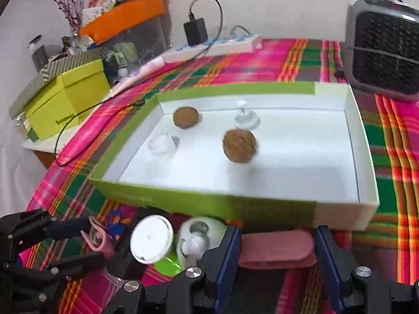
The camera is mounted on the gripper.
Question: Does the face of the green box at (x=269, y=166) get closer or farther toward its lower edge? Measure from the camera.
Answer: closer

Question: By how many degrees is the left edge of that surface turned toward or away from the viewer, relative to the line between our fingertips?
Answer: 5 degrees away from the viewer

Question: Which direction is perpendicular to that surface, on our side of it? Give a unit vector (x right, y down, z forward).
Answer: x=-0.30, y=-0.68, z=-0.66

